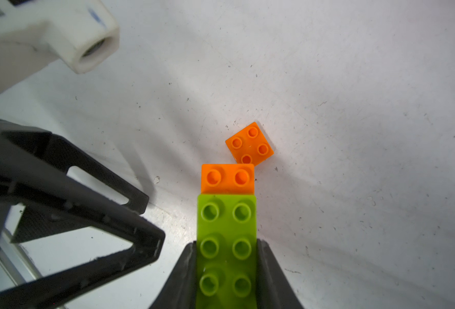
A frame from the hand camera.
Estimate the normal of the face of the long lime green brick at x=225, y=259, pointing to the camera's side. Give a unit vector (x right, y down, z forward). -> [-0.01, -0.02, -1.00]
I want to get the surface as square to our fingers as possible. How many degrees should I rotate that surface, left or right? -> 0°.
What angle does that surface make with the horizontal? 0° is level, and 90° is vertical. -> 4°.
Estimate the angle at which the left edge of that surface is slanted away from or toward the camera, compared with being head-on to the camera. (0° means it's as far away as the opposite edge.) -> Away from the camera by 1°.
